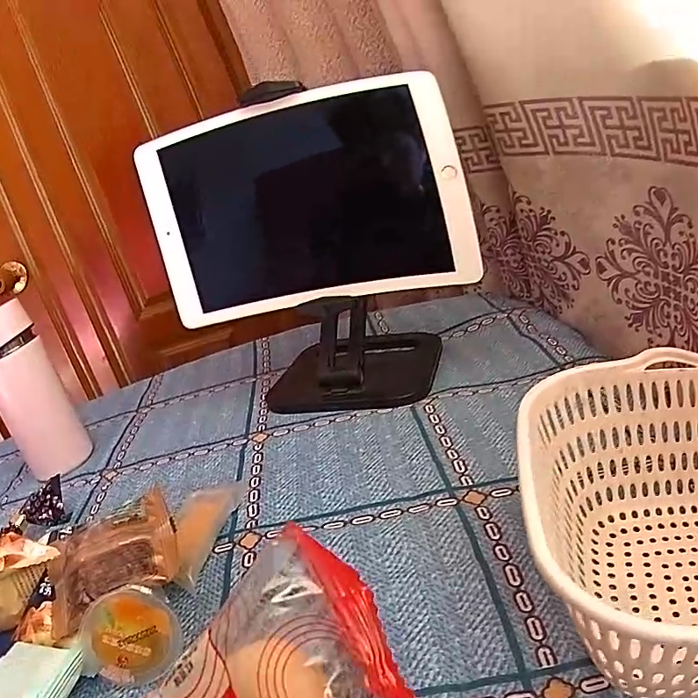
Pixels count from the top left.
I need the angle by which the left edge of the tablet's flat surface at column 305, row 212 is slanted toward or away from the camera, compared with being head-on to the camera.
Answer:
13° away from the camera
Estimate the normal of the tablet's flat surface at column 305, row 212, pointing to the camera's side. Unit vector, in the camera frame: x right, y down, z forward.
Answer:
[-0.16, 0.20, -0.97]
